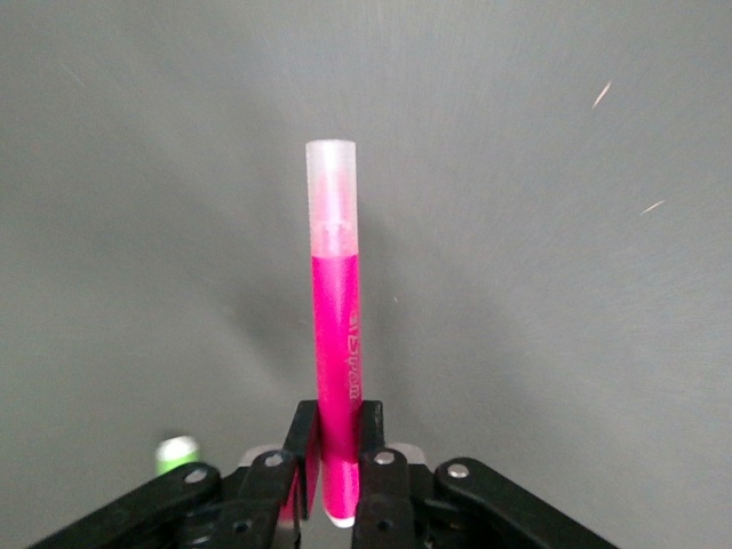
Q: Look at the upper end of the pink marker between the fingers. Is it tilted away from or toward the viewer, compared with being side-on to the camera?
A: Toward
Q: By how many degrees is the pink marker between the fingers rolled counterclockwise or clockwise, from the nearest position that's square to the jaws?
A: 0 degrees
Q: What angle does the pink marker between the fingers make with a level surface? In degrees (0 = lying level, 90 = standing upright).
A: 5 degrees
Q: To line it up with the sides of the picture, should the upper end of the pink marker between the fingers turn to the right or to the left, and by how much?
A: Turn it right by 2 degrees
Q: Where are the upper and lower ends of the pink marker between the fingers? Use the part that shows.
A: x=331, y=141 and x=342, y=527
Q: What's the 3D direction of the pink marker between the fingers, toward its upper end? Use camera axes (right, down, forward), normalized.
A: x=-0.02, y=-0.99, z=-0.12
